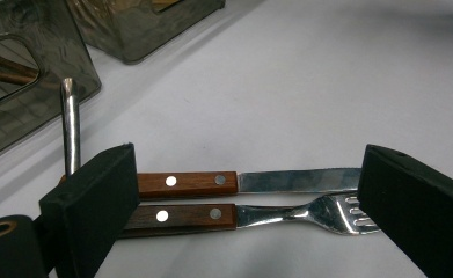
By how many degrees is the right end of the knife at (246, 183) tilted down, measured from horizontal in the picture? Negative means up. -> -2
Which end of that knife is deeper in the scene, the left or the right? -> the right end
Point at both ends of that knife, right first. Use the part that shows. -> (361, 179) and (138, 186)
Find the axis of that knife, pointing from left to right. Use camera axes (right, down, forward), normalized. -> (0.99, -0.01, 0.13)
